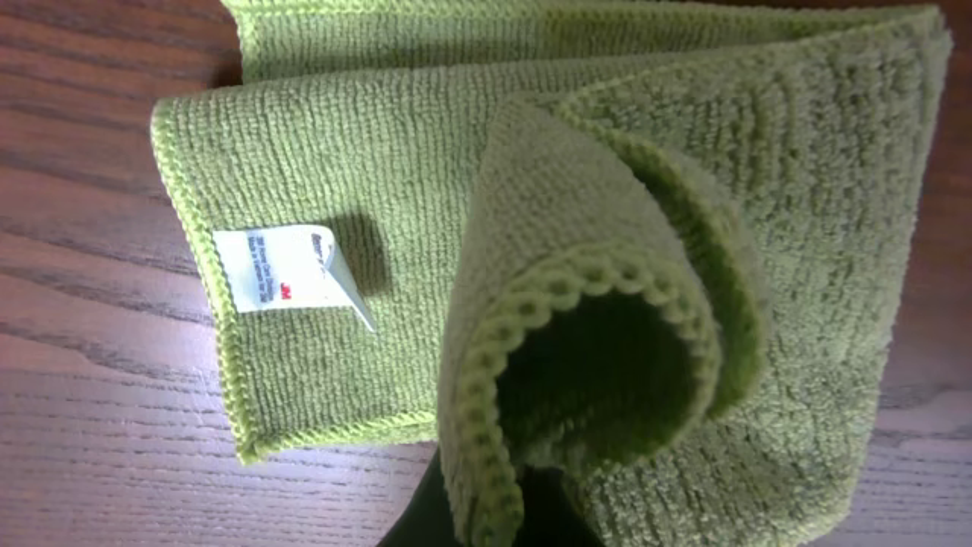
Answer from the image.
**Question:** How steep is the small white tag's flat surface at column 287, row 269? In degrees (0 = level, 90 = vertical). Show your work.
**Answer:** Normal (right, down, forward): [0.11, 0.40, -0.91]
Up: [0.07, 0.34, -0.94]
Result: 4 deg.

